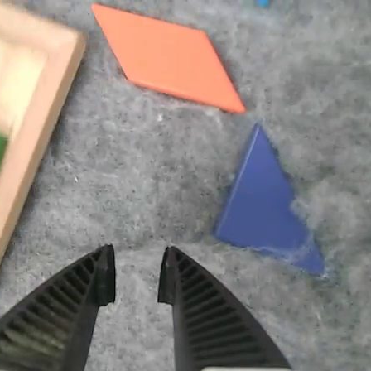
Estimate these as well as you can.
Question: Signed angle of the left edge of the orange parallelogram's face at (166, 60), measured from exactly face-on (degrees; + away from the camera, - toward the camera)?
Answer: 4

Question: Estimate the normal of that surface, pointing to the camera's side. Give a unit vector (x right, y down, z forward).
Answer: (-0.02, 0.06, -1.00)

